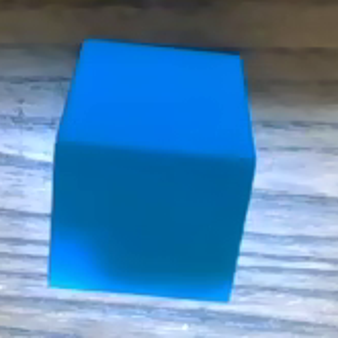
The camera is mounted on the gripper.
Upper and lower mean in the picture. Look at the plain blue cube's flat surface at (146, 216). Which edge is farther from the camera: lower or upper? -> The lower edge.
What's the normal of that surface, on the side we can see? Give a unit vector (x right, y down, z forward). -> (0.00, 0.55, -0.84)
